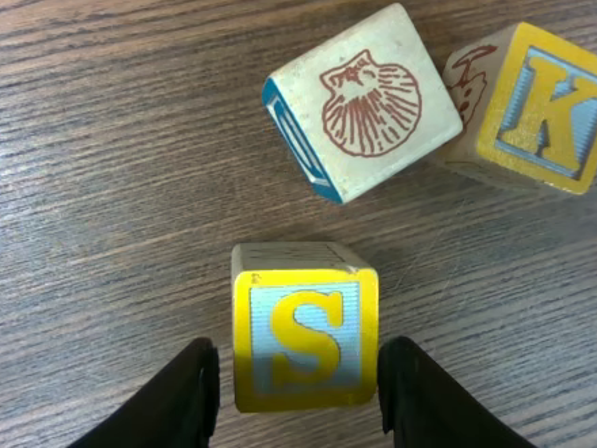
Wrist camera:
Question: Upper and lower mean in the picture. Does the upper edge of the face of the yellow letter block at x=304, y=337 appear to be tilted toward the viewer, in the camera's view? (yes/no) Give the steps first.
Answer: Normal (right, down, forward): (0.13, 0.10, -0.99)
Result: yes

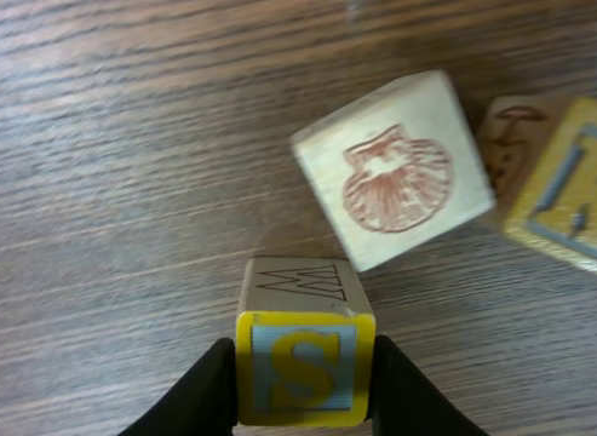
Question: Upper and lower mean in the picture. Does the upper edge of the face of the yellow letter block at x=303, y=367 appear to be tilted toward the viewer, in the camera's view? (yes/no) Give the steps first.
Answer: Normal (right, down, forward): (0.03, 0.29, -0.96)
Result: yes

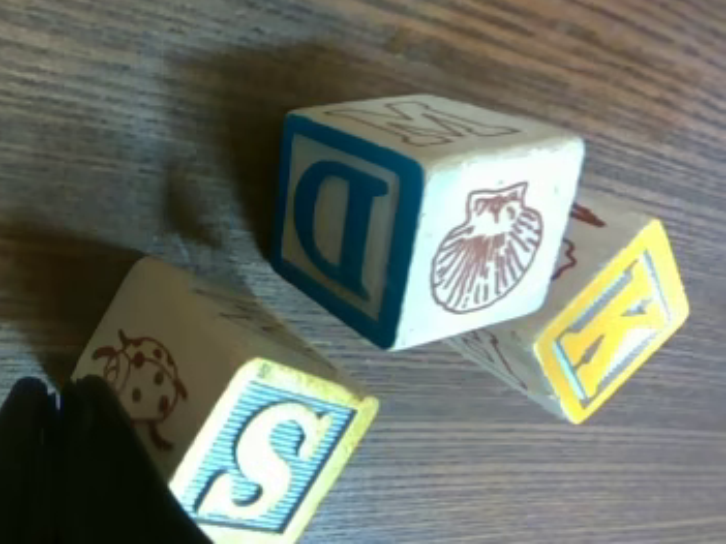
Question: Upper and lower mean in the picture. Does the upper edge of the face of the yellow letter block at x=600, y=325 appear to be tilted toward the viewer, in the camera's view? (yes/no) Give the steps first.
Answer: Normal (right, down, forward): (0.65, 0.43, -0.63)
Result: yes

